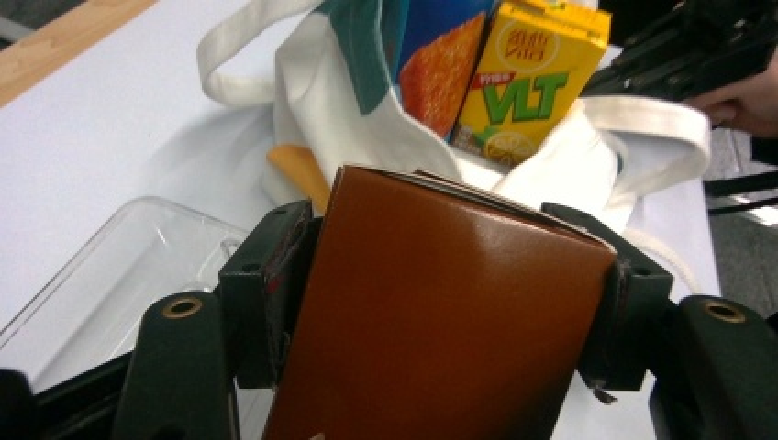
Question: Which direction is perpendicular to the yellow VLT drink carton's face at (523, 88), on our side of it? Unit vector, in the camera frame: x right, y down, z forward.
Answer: [-0.35, 0.73, -0.58]

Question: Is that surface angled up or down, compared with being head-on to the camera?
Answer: Down

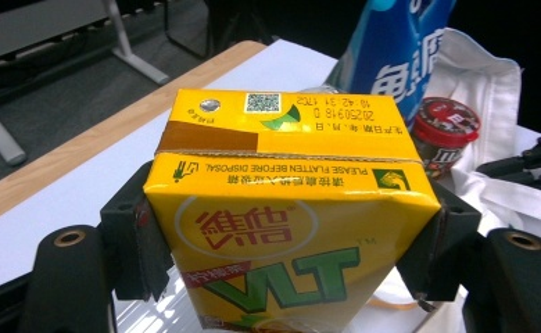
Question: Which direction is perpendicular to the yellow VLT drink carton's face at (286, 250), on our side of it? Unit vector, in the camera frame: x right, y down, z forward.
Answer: [0.01, 0.66, -0.75]

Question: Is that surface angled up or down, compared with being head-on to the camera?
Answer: Down

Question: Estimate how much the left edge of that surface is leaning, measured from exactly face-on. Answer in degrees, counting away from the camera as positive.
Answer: -4

